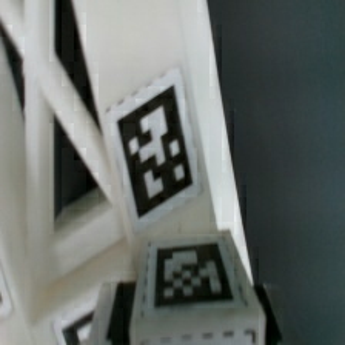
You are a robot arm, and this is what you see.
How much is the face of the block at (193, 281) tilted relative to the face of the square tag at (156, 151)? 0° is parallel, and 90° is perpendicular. 86 degrees
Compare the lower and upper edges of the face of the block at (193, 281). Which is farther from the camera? upper
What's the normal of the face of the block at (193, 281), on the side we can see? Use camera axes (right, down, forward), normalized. [-0.02, -0.95, -0.30]
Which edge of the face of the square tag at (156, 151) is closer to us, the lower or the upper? upper
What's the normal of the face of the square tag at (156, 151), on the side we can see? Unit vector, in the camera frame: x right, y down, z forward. [0.03, 0.23, -0.97]
